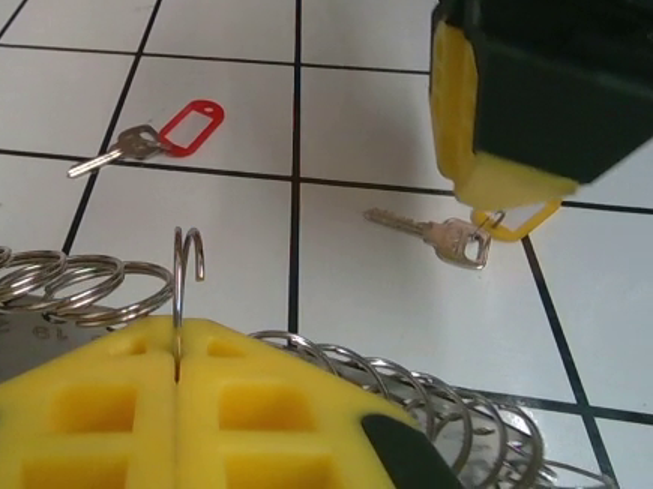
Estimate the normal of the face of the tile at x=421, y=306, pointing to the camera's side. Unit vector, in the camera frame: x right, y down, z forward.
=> x=0.15, y=-0.63, z=-0.77
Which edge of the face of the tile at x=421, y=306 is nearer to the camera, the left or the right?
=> left
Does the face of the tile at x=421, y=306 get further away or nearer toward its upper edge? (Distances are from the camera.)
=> further away
